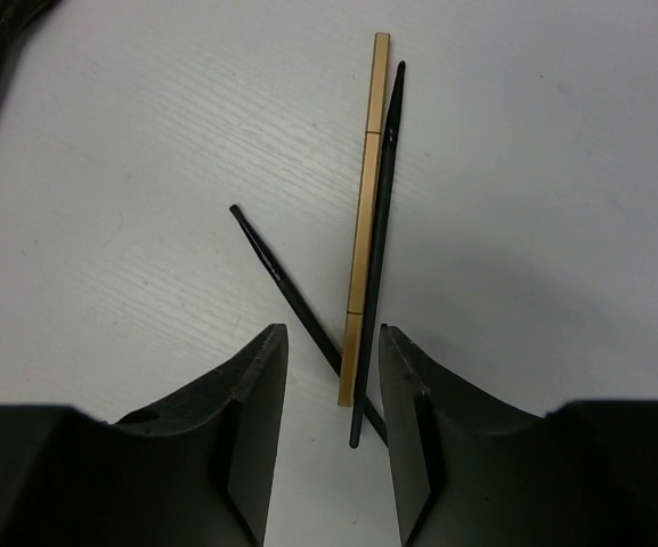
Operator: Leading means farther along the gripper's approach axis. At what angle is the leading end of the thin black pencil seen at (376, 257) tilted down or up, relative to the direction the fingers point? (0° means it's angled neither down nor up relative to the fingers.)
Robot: Up by 47°.
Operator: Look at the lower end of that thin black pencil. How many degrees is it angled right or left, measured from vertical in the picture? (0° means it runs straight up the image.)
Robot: Left by 7°.
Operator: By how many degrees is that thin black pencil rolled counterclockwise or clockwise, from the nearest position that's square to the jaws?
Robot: Clockwise by 9°.
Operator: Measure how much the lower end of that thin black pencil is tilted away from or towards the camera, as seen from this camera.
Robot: Away from the camera by 4°.
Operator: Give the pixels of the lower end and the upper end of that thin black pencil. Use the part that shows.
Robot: (354, 447) and (399, 61)
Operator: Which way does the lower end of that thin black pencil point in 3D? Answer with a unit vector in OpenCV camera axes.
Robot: [-0.11, 0.99, 0.10]
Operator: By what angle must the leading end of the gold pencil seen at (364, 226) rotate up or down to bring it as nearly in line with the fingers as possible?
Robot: Turn it down by 45°.
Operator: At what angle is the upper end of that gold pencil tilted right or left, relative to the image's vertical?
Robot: Right by 6°.
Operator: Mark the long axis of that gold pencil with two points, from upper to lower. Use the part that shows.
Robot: (383, 33) and (345, 406)
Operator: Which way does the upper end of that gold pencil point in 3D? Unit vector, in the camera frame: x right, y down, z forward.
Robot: [0.10, -0.99, -0.07]
